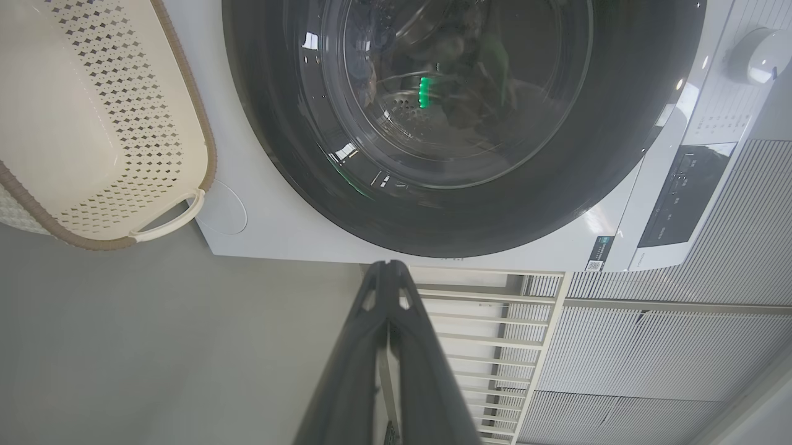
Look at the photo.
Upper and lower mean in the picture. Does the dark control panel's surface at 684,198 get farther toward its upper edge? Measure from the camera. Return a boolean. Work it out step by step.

Normal (right, down, forward): x=-0.02, y=0.57, z=-0.82
Result: false

